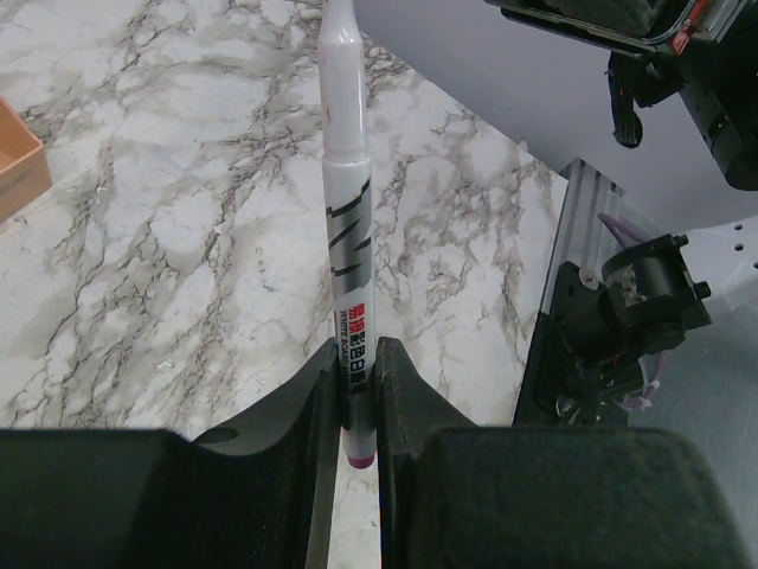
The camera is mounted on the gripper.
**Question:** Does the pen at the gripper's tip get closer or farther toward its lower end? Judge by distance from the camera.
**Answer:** Farther

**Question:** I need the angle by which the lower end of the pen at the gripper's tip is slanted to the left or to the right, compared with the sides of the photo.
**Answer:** 2° to the right

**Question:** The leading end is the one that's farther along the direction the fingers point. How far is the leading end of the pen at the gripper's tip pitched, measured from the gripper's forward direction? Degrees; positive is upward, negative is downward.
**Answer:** 72

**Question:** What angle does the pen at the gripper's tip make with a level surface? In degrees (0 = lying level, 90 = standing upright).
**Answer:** 53°

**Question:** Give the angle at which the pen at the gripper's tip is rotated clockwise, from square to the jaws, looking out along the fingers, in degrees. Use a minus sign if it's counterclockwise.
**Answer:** 0

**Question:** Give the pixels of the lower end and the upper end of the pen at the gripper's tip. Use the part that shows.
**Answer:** (360,467) and (341,0)

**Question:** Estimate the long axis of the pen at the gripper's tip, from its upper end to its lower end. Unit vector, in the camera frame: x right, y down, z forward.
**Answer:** [0.00, 0.86, 0.52]

